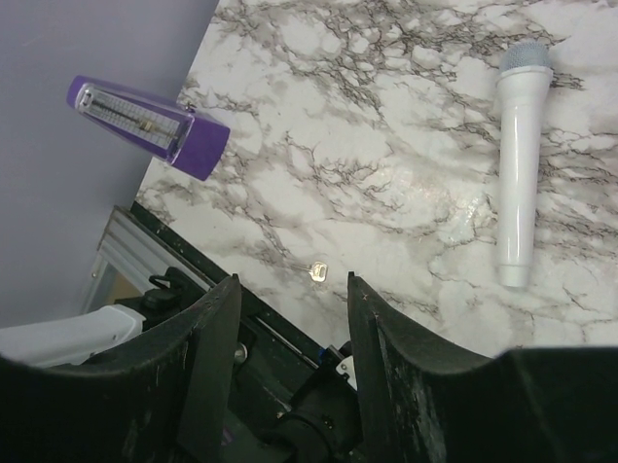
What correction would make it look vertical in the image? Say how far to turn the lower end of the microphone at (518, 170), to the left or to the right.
turn it 2° to the right
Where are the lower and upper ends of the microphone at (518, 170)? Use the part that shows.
(513, 287) and (522, 42)
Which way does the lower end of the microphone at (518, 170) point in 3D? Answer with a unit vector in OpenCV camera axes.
x=-0.05, y=1.00, z=-0.02
